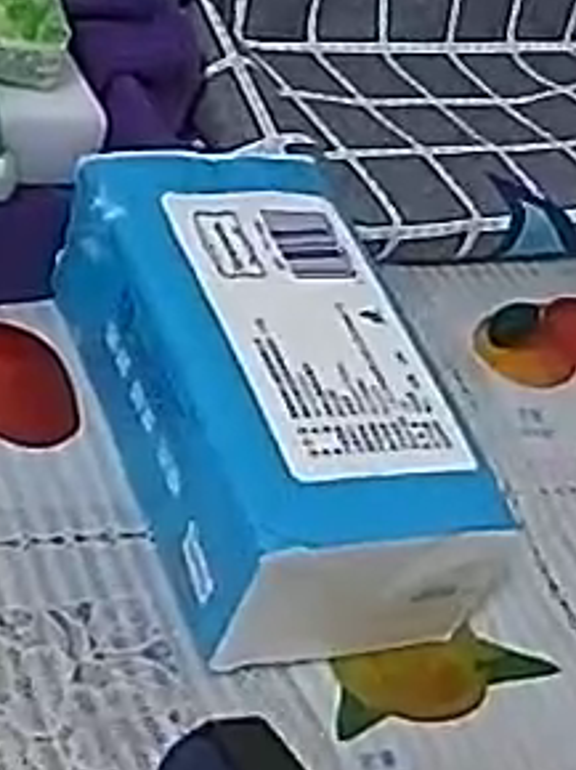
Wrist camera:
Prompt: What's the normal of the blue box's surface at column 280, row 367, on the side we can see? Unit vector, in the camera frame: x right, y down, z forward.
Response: x=0.34, y=-0.68, z=-0.65

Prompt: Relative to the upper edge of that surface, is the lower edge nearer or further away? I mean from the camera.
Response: nearer

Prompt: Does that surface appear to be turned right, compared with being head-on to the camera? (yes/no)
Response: yes

